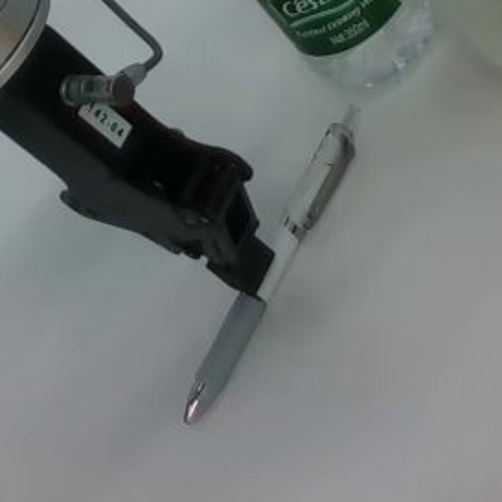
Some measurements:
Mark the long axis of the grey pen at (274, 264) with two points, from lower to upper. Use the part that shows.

(187, 423) and (360, 110)

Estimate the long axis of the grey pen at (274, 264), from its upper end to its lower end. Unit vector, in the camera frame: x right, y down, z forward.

(-0.48, 0.84, -0.26)

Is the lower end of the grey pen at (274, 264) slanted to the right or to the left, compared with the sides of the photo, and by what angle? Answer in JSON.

{"direction": "left", "degrees": 29}

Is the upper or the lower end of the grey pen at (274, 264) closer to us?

lower

